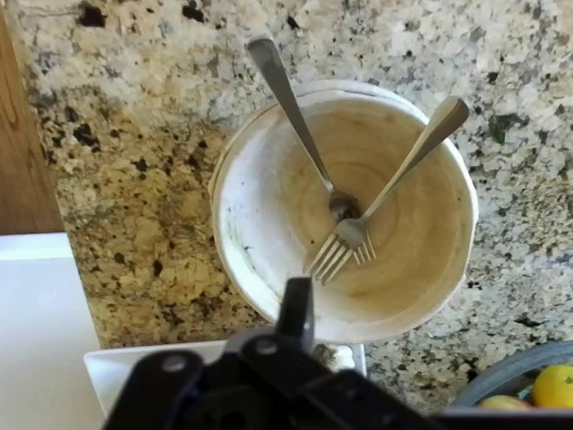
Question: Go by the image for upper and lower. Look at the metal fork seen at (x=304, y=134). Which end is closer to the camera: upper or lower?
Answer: the upper end

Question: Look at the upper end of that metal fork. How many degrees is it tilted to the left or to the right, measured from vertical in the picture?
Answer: 27 degrees to the left

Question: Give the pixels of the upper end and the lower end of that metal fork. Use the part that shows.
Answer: (x=255, y=38) and (x=348, y=221)

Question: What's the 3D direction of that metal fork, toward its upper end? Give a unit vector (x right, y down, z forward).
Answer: (-0.44, -0.72, -0.54)

